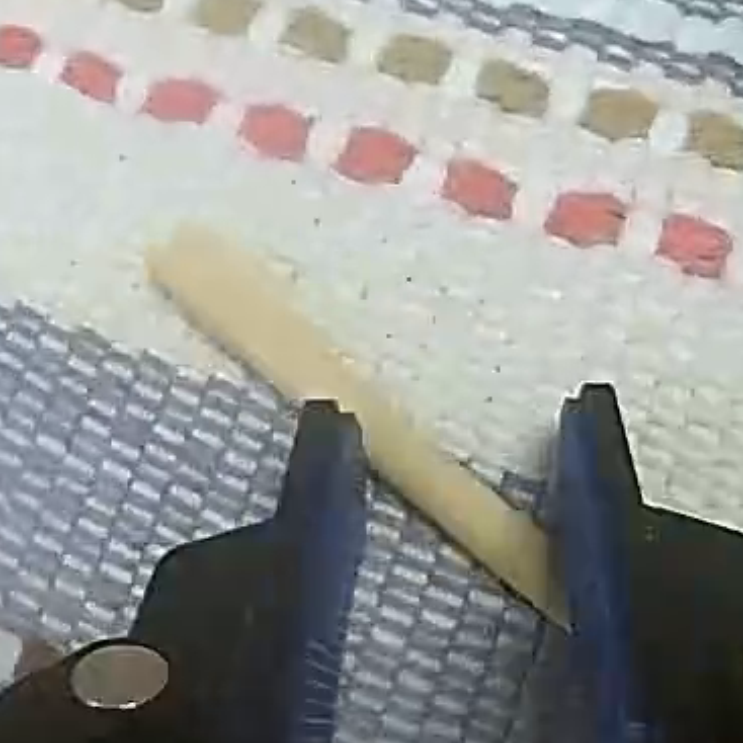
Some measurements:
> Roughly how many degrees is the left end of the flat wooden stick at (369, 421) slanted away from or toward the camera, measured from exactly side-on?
Away by 17 degrees
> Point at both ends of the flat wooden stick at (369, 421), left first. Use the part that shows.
(167, 228) and (578, 606)
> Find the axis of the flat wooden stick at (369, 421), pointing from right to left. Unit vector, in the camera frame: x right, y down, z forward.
[-0.70, -0.64, 0.31]
